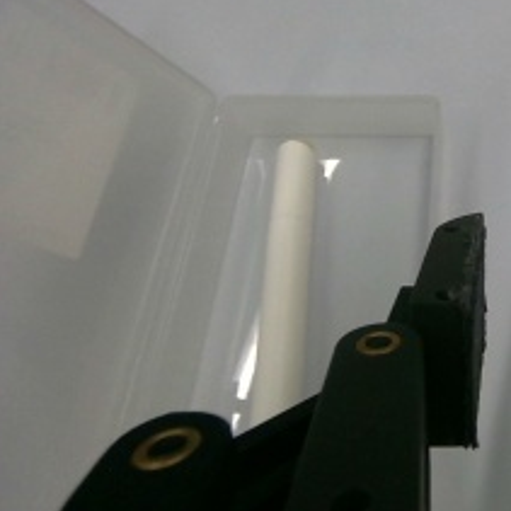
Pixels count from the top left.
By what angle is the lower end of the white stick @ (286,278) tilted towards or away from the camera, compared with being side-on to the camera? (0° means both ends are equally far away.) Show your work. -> Ends: lower (275,423); upper (297,141)
Axis, upper to lower (right, down, forward): x=-0.08, y=0.94, z=-0.33
Result: towards by 18°
